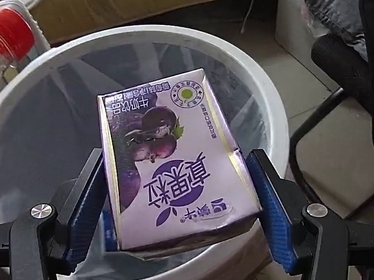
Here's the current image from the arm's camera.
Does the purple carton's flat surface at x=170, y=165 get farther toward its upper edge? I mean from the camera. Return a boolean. true
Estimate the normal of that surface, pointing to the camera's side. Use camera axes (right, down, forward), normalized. [-0.05, -0.48, -0.87]
